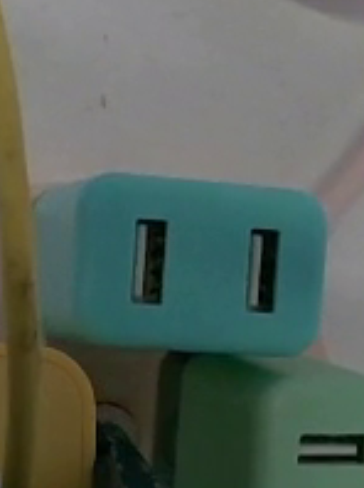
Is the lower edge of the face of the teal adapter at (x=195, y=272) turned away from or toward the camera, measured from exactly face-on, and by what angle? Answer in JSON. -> {"direction": "away", "degrees": 2}
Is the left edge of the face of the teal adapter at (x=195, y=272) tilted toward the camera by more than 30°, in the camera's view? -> No.
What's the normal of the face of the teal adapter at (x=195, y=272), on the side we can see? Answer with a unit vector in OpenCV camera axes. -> x=0.33, y=0.00, z=-0.94
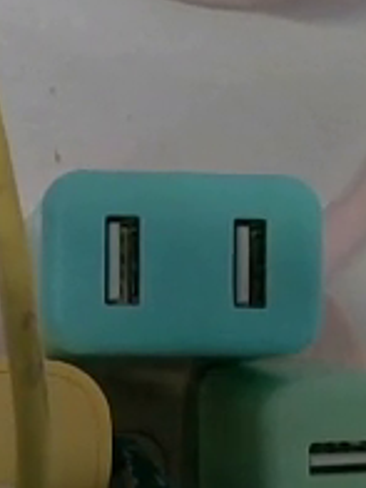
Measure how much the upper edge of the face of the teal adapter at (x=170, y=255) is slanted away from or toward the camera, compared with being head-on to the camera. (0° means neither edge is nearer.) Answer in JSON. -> {"direction": "away", "degrees": 5}
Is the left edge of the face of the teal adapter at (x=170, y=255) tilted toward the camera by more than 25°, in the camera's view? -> No.
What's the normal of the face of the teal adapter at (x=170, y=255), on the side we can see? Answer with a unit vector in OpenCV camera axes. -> x=0.24, y=-0.10, z=-0.97
